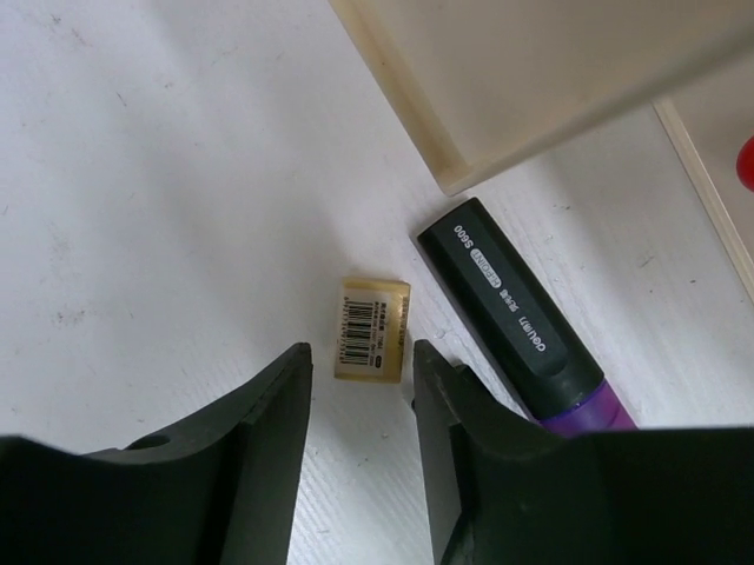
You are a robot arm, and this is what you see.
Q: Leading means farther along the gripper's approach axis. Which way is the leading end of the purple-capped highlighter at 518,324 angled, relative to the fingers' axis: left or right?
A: left
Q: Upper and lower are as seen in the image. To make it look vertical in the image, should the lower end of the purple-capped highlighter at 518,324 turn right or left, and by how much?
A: turn it 34° left
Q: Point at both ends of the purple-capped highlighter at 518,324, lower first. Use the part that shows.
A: 601,446 and 444,215
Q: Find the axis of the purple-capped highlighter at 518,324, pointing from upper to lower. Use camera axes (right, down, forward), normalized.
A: [0.57, 0.82, 0.01]
